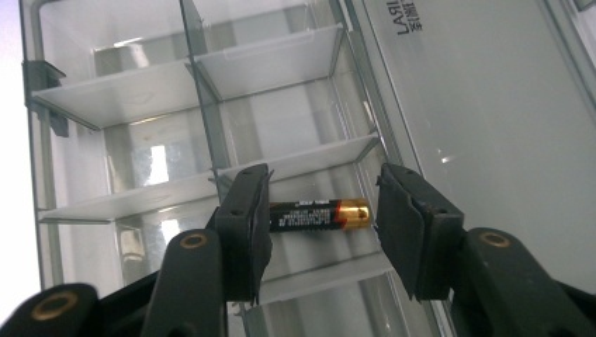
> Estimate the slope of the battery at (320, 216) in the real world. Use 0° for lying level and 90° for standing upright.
1 deg.
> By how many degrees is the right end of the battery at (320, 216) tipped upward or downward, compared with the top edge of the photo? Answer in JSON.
{"direction": "up", "degrees": 1}
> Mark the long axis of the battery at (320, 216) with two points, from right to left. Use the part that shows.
(371, 215) and (270, 217)
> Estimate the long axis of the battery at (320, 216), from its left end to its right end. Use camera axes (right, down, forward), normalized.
x=1.00, y=-0.02, z=0.02
